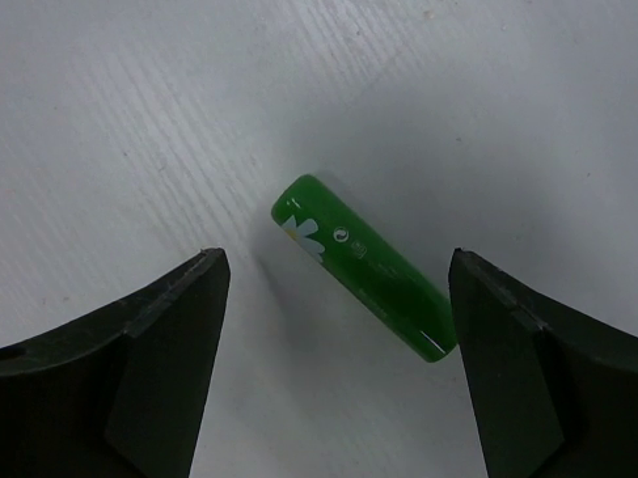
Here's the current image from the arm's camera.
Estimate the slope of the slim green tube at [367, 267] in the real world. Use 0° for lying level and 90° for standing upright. 2°.
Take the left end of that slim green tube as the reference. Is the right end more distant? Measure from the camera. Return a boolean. True
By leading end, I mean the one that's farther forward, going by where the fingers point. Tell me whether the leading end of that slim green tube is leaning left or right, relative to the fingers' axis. Left.
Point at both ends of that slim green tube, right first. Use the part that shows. [452, 349] and [287, 189]
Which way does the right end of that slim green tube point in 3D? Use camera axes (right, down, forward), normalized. (0.71, 0.69, 0.14)
